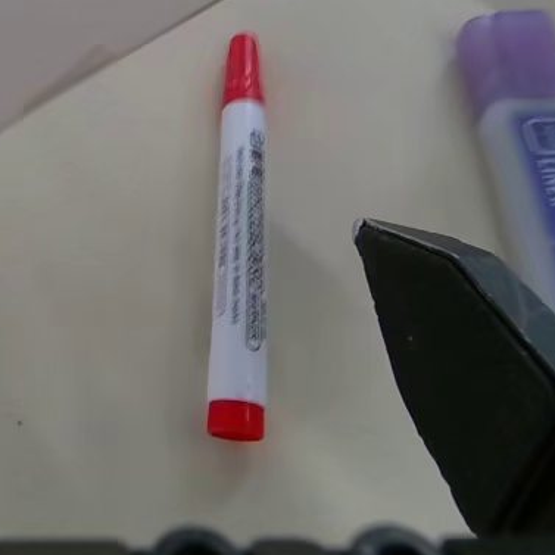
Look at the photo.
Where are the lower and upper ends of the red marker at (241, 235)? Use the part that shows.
(237, 440) and (244, 34)
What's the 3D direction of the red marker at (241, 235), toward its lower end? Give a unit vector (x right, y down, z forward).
[0.00, 0.91, -0.41]
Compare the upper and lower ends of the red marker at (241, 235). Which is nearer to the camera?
Lower.
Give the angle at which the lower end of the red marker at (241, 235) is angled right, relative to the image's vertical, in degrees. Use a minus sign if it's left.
-1
